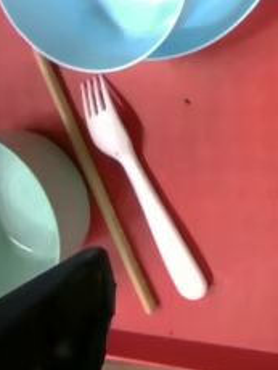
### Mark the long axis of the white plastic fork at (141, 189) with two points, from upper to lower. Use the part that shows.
(84, 81) and (200, 298)

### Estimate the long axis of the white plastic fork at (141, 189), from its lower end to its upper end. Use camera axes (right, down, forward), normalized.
x=-0.47, y=-0.88, z=-0.12

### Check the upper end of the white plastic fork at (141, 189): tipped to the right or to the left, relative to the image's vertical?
left

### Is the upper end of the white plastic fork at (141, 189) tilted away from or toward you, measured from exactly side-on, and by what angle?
8 degrees toward

